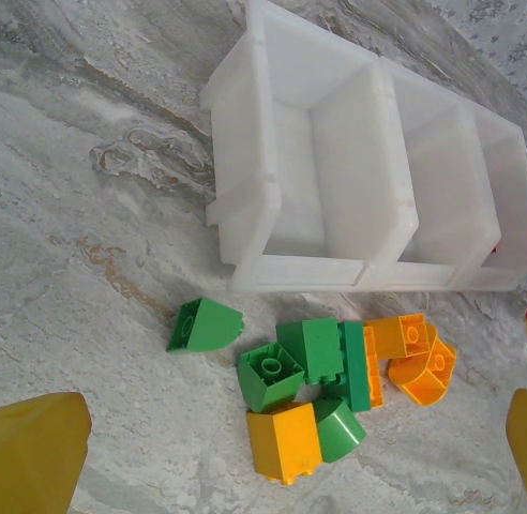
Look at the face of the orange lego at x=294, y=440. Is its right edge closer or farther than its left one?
farther
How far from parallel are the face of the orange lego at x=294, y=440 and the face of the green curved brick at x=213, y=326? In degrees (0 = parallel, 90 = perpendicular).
2 deg
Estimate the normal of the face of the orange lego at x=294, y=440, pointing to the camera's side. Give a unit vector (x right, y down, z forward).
[0.50, -0.22, -0.84]
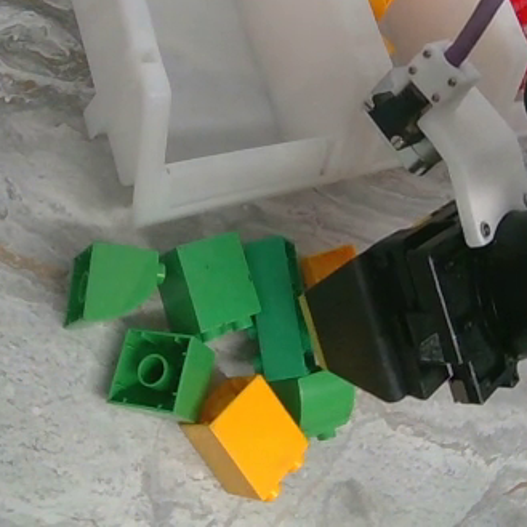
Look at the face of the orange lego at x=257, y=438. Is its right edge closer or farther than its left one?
farther
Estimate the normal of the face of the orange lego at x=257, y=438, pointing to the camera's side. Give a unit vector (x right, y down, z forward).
[0.45, -0.14, -0.88]
